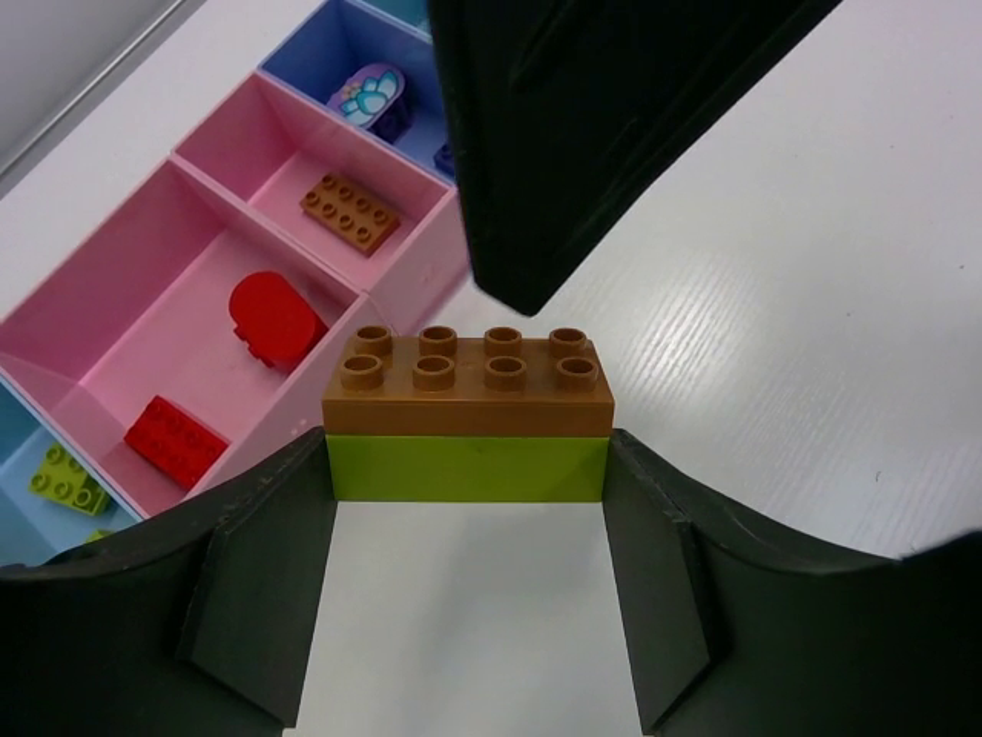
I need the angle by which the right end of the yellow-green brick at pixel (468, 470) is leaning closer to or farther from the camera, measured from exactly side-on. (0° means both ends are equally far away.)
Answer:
0 degrees
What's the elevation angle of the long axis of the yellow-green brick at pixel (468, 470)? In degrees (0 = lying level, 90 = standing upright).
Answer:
9 degrees
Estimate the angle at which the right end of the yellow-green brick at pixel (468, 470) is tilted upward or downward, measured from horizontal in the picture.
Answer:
1 degree down
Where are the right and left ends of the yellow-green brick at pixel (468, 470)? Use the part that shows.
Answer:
(608, 473) and (325, 467)
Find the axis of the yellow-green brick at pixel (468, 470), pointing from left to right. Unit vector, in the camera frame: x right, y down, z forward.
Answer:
x=1.00, y=0.03, z=0.03
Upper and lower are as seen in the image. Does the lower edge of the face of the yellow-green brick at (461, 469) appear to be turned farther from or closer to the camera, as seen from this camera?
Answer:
Farther
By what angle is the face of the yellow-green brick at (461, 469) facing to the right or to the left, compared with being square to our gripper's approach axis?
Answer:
1 degree right
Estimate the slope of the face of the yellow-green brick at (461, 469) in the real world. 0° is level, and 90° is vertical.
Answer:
46 degrees
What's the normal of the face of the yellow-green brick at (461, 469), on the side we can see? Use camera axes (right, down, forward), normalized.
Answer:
x=0.01, y=0.43, z=-0.90
